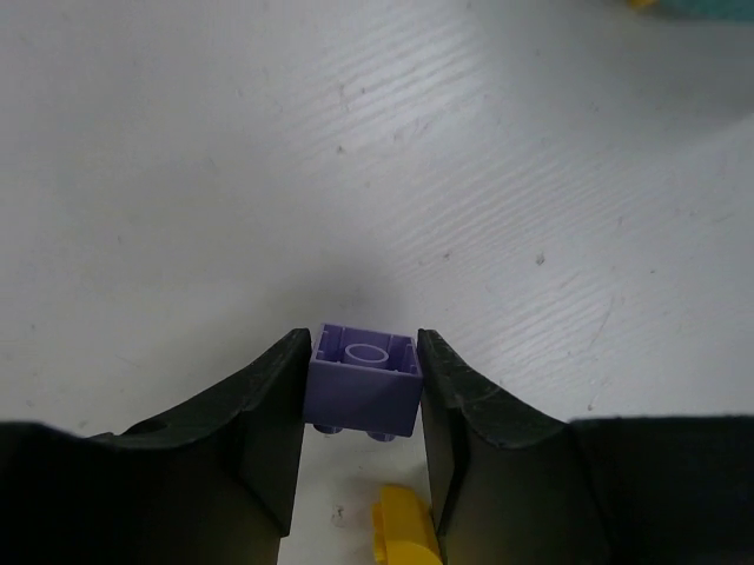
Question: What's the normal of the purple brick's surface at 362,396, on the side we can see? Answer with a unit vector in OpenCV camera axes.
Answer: x=-0.09, y=0.22, z=-0.97

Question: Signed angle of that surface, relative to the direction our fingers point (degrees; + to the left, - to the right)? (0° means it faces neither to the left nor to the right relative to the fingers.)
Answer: 6

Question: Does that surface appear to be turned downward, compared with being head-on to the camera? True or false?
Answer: True

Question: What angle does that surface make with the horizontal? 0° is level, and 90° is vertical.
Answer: 8 degrees

